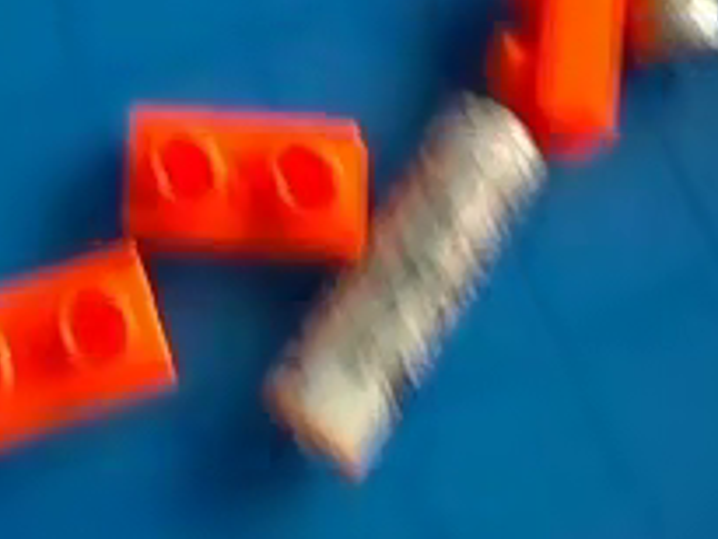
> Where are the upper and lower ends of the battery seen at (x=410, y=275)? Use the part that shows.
(x=510, y=114) and (x=304, y=445)
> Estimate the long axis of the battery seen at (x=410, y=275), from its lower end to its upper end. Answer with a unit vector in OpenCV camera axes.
(0.55, -0.81, 0.21)
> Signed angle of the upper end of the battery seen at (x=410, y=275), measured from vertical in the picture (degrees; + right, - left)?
32
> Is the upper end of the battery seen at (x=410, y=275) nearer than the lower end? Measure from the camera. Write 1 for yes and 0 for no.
0
